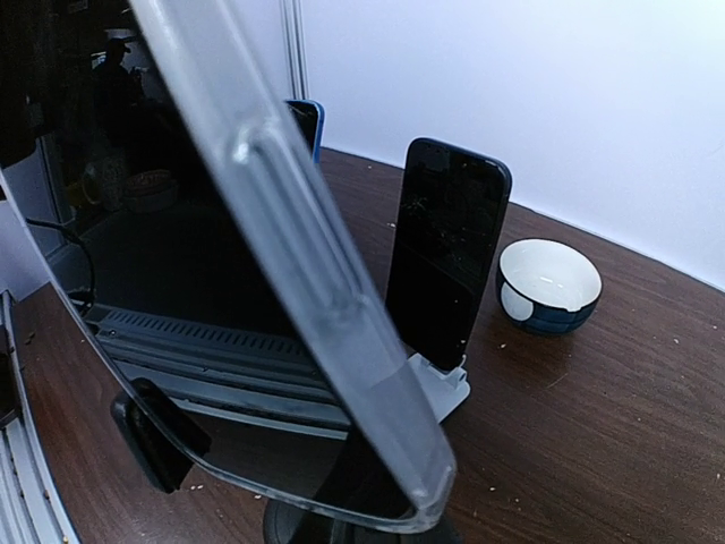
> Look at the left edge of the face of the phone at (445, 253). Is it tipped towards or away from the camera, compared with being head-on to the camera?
Away
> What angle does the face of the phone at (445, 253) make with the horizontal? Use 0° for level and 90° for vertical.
78°
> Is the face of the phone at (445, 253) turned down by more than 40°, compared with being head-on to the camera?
No
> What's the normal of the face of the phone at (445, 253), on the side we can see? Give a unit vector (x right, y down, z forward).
x=-0.74, y=0.27, z=-0.62
